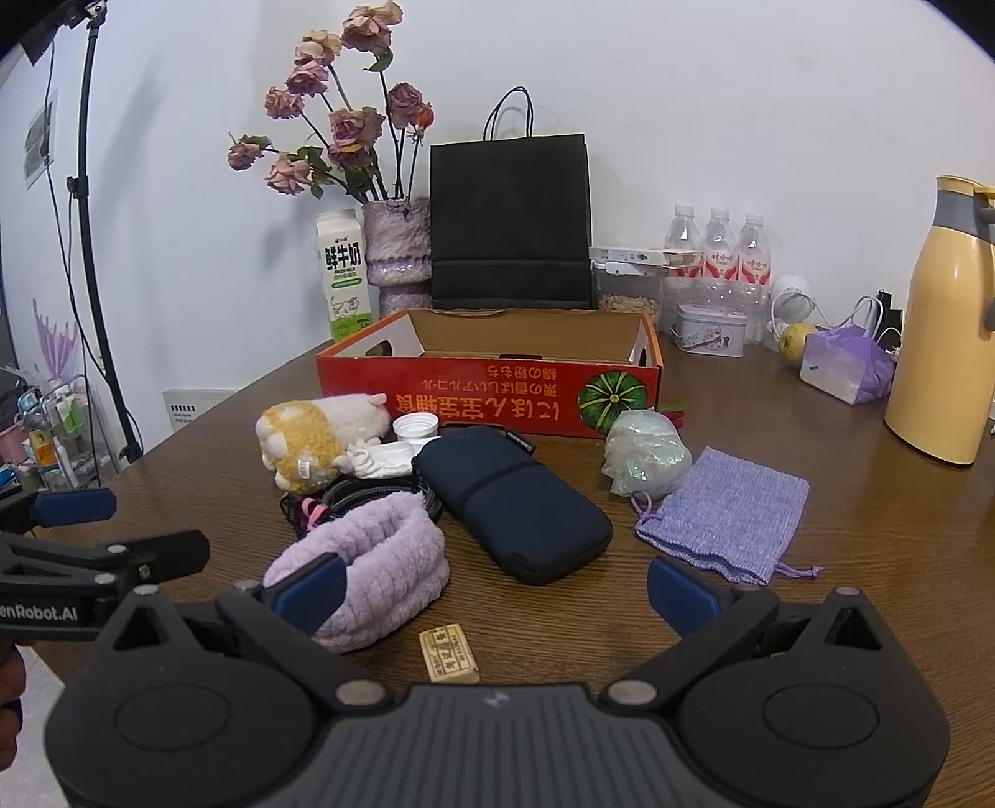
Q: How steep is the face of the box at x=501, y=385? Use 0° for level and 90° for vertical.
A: 87°
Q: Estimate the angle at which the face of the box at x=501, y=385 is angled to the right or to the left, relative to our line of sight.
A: 14° left
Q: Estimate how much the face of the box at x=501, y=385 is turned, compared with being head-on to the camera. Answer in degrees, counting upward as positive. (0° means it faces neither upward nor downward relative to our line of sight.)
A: -24
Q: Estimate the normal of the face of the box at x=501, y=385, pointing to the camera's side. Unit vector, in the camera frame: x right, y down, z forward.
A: (-0.23, 0.43, -0.87)
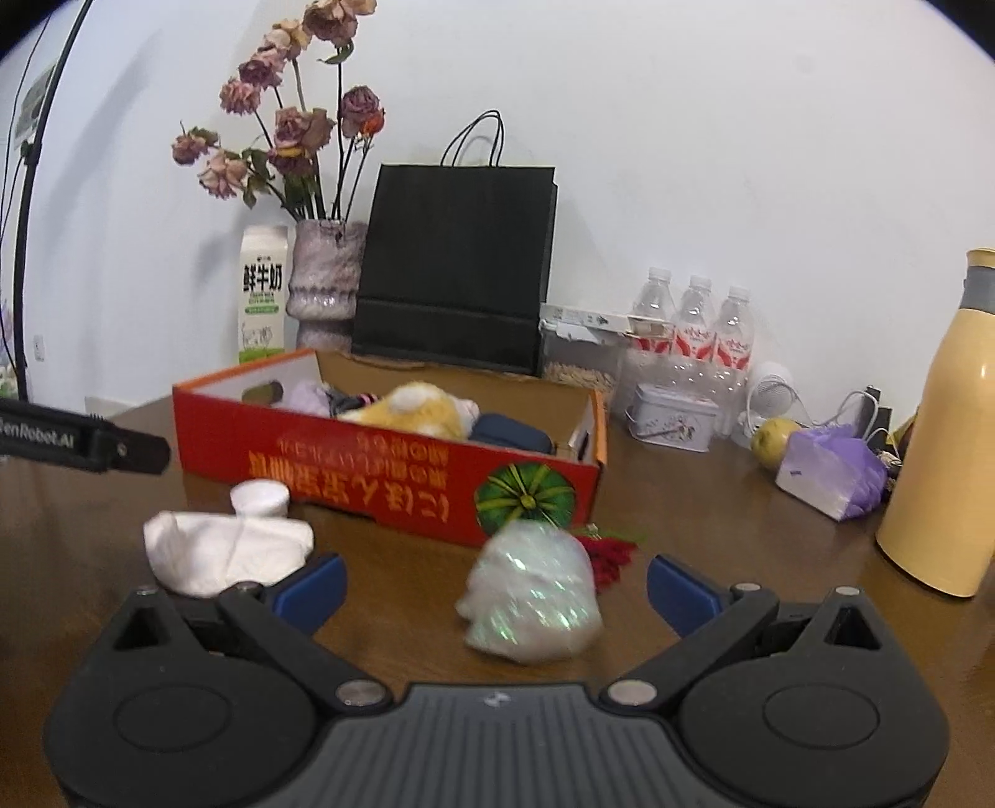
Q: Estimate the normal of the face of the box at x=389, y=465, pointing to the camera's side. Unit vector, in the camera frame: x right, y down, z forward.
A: (-0.19, 0.27, -0.94)
